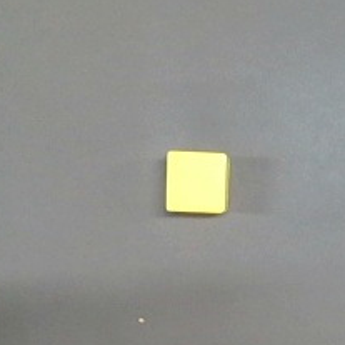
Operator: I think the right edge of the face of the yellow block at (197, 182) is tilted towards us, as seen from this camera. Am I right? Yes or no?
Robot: Yes
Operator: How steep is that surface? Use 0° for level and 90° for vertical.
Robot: 7°
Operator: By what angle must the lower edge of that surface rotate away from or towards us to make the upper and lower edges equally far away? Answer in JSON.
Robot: {"turn": "towards", "degrees": 4}
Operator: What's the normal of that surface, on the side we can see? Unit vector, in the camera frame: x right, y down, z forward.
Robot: [-0.26, 0.05, -0.96]
